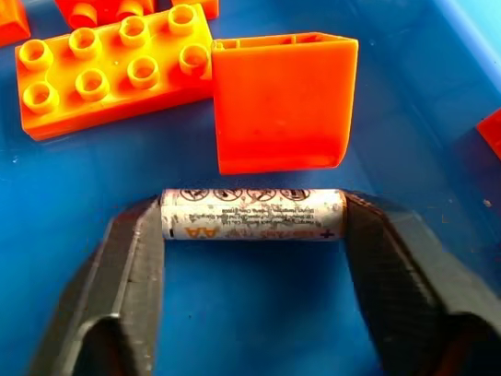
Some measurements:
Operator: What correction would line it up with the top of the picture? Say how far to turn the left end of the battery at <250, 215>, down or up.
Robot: 0°.
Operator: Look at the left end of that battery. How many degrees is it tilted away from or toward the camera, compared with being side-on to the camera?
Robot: Toward by 5°.
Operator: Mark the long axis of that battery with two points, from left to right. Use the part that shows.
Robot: <160, 215> and <346, 216>
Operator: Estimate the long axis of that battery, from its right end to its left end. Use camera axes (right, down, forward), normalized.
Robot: (-1.00, 0.00, -0.09)
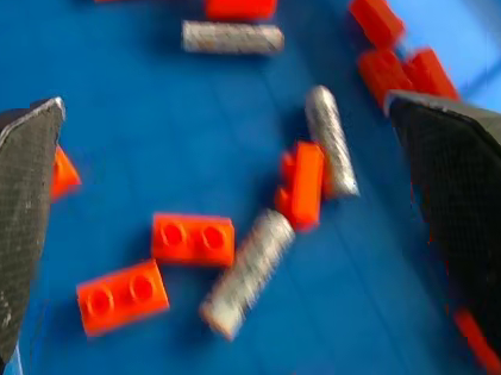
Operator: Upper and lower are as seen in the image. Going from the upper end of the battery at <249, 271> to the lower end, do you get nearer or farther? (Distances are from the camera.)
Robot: Nearer.
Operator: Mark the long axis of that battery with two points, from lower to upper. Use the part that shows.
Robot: <213, 328> and <282, 216>
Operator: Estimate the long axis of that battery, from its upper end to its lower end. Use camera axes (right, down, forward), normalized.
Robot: (-0.53, 0.77, -0.36)
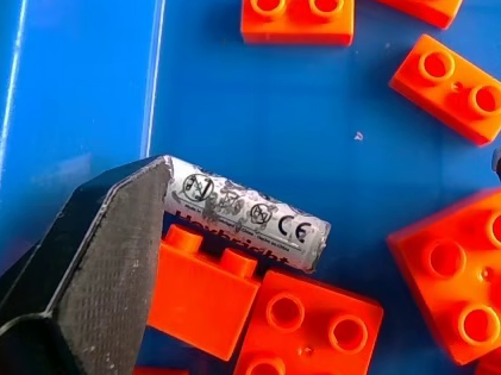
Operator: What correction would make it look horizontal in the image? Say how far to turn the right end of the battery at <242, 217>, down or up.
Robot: Turn it up by 23°.
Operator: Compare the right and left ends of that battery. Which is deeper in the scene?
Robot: Left.
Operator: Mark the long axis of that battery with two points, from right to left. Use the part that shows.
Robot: <322, 251> and <161, 182>
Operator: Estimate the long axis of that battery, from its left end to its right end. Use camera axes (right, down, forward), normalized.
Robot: (0.91, 0.39, -0.15)
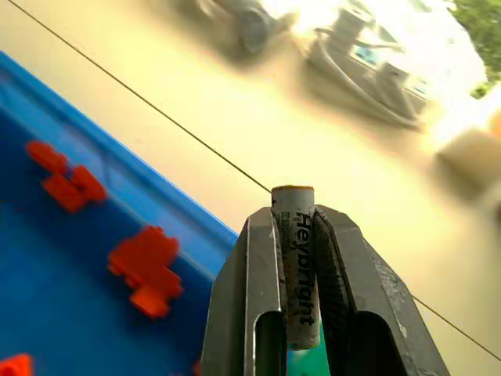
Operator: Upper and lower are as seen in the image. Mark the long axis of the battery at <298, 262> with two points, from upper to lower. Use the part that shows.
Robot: <290, 185> and <307, 349>
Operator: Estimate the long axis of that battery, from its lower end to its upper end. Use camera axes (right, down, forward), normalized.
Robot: (-0.09, -0.99, 0.14)
